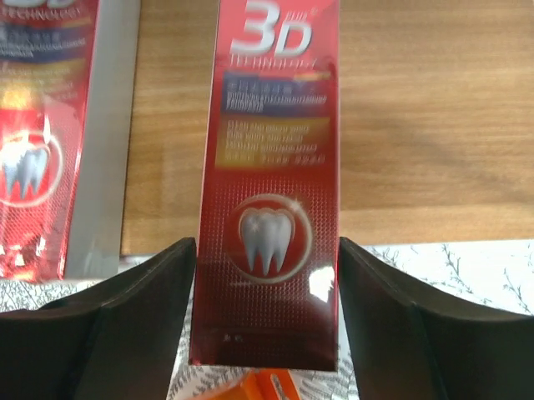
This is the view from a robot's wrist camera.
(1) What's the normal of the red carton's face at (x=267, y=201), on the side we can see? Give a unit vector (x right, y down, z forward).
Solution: (-0.04, -0.19, -0.98)
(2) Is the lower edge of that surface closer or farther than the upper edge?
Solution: closer
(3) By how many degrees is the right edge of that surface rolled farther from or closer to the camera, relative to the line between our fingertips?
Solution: 2° closer
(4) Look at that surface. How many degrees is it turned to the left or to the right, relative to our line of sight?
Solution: 2° left
